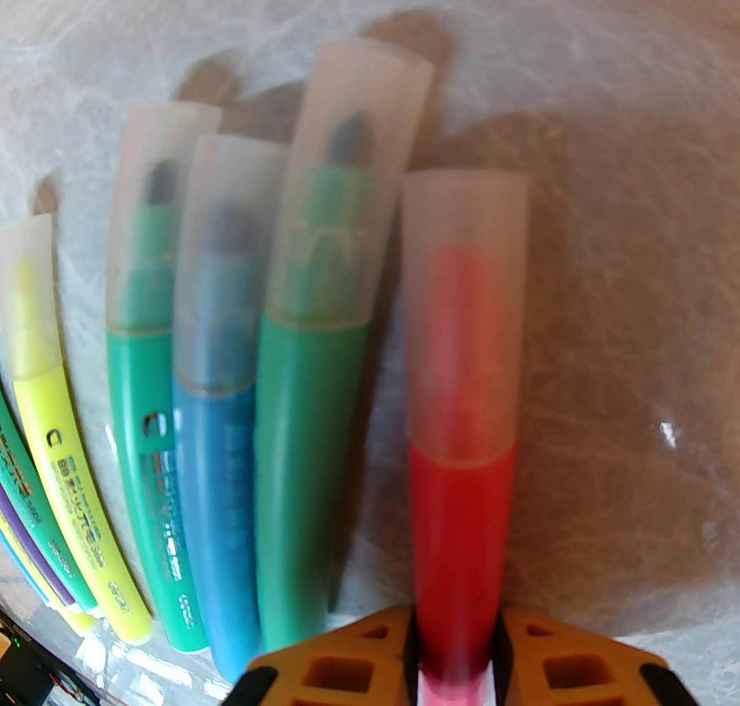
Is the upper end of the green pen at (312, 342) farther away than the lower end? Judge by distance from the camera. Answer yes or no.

No.

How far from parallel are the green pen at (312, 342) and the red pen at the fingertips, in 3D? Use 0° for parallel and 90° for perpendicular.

14 degrees.

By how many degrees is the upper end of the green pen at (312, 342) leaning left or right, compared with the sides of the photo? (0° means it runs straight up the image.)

8 degrees right.

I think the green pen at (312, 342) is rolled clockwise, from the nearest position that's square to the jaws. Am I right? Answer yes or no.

Yes.

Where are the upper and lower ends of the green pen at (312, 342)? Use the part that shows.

(380, 42) and (292, 653)

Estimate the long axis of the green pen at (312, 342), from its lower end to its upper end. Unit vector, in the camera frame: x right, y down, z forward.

x=0.17, y=-0.93, z=-0.34

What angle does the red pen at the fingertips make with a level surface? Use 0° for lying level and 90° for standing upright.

1 degree.

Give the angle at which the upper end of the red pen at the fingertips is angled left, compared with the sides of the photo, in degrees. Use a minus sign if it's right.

-1

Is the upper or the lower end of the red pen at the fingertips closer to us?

Upper.

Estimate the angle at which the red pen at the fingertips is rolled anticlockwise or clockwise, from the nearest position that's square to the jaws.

0 degrees.

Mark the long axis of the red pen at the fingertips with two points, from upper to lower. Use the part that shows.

(461, 169) and (456, 693)

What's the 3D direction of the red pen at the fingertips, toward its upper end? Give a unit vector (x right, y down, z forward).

x=-0.06, y=-0.95, z=-0.31

